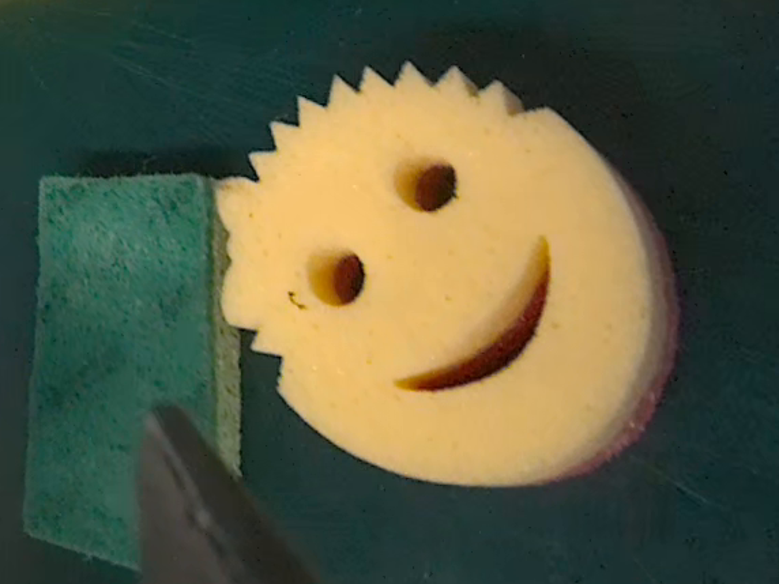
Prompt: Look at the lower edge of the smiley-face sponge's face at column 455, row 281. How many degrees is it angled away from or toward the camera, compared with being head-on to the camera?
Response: 8° toward the camera

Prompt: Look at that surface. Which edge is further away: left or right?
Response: the left edge

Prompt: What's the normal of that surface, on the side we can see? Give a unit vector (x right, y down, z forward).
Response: [-0.30, -0.12, -0.95]

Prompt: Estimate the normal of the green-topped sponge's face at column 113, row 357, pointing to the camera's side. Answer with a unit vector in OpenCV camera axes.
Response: [-0.33, -0.11, -0.94]

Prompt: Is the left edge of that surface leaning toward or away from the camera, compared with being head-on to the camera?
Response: away from the camera

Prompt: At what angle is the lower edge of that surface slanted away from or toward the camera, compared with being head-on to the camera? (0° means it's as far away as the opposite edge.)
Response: 5° toward the camera

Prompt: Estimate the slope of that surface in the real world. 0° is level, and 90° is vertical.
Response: 1°

